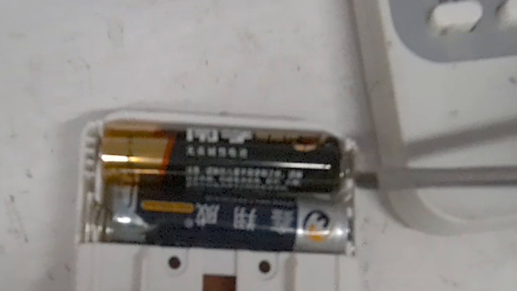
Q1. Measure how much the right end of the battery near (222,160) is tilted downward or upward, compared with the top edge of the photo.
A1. 2 degrees downward

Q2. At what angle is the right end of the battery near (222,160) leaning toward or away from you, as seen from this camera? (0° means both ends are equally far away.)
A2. 6 degrees away from me

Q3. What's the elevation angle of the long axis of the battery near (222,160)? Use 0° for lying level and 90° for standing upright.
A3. 2 degrees

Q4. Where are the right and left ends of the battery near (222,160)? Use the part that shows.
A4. (345,164) and (100,156)

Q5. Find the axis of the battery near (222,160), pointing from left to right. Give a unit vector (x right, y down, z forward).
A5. [0.98, 0.04, 0.17]

